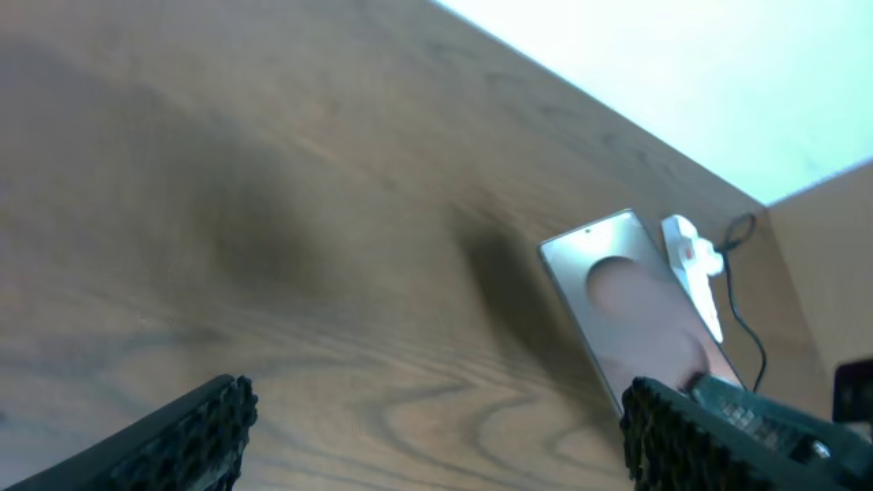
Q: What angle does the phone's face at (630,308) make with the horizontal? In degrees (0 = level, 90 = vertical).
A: 39°.
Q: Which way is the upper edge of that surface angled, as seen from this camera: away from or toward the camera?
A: Away from the camera.
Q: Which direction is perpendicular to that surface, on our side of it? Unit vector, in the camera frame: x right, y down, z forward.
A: (-0.14, -0.38, -0.92)
